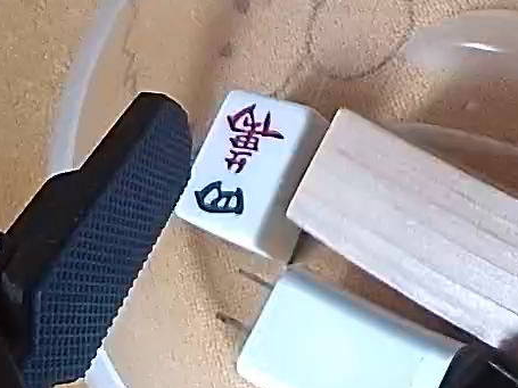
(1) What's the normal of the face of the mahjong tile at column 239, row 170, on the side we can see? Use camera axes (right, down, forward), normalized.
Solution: (-0.54, -0.33, -0.78)
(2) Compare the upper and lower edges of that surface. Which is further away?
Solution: the upper edge
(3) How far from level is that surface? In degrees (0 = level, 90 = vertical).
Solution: 1 degree
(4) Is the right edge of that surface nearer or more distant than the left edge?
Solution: nearer
